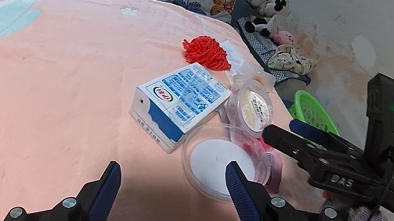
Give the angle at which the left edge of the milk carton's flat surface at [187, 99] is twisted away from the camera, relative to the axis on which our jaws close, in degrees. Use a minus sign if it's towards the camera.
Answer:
-20
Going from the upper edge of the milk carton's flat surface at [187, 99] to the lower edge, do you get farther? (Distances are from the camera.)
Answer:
no
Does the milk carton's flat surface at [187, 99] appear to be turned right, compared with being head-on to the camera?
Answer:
yes
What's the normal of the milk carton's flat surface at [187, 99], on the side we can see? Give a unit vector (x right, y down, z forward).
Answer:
[0.44, -0.60, -0.66]
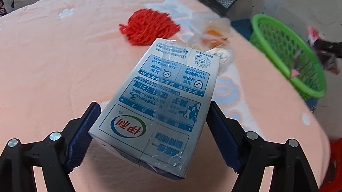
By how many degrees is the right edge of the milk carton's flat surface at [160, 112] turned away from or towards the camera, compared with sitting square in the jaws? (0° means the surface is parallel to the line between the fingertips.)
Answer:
2 degrees away from the camera
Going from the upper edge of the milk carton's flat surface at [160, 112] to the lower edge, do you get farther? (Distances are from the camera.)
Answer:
no
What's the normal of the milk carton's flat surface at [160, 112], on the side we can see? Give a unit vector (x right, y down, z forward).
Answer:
[0.14, -0.51, -0.85]
